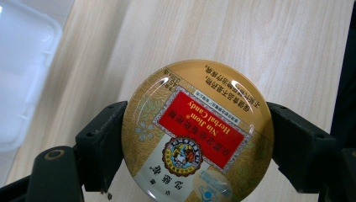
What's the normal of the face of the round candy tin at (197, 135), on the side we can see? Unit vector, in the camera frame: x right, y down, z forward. (-0.02, -0.01, -1.00)
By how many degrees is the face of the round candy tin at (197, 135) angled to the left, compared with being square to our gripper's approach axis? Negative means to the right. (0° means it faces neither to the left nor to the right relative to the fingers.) 1
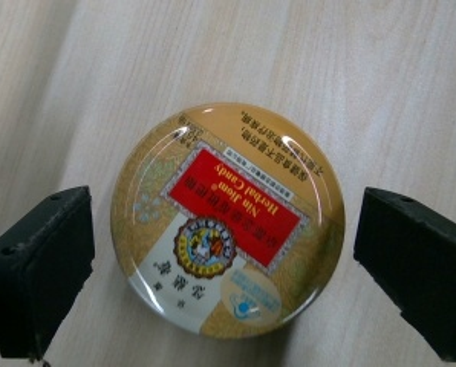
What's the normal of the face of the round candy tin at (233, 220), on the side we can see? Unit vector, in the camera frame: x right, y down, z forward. (0.11, -0.13, -0.99)
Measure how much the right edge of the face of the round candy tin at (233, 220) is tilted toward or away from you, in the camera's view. Away from me by 7 degrees.
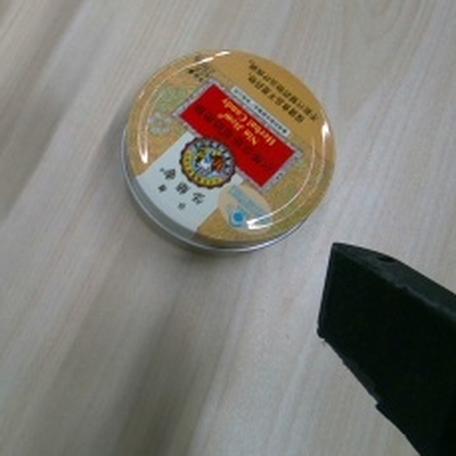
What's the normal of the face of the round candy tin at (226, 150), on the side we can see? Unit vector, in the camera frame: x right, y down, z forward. (0.27, -0.28, -0.92)
